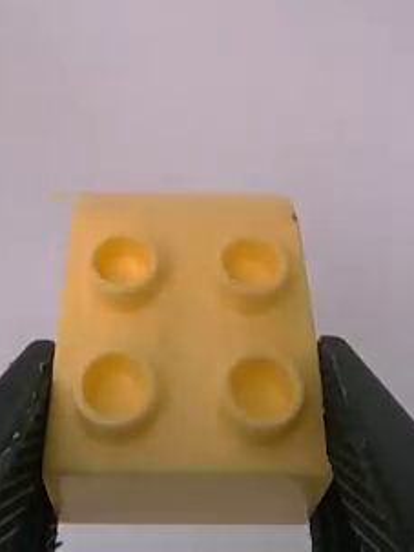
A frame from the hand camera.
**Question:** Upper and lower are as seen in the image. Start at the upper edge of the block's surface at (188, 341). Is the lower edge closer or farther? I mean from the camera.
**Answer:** Closer

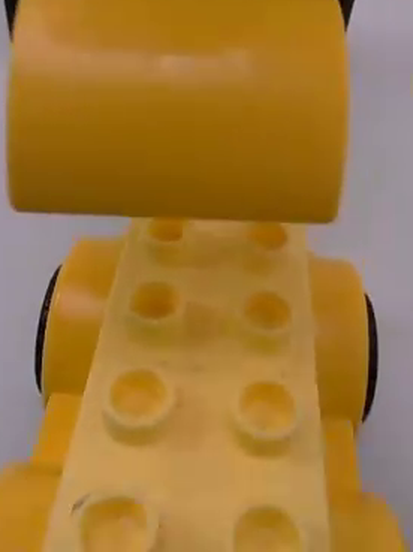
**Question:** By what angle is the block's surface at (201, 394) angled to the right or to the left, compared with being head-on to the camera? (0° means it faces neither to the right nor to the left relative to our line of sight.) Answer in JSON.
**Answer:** {"direction": "right", "degrees": 2}

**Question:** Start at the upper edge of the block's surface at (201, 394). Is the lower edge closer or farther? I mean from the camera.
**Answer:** Closer

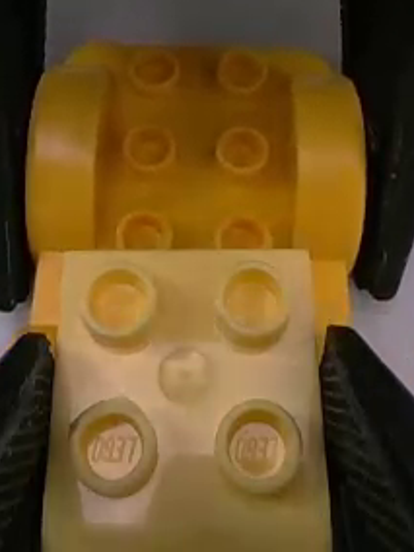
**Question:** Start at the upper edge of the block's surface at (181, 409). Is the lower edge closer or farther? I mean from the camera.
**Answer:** Closer

